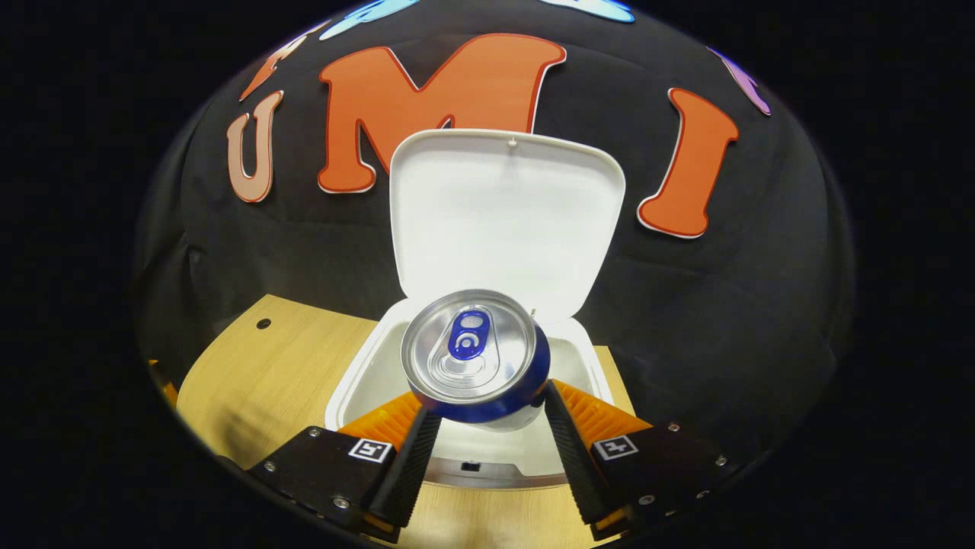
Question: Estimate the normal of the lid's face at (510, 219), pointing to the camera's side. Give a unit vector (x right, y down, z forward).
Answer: [-0.10, 0.55, -0.83]

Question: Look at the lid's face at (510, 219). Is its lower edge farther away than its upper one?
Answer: Yes.

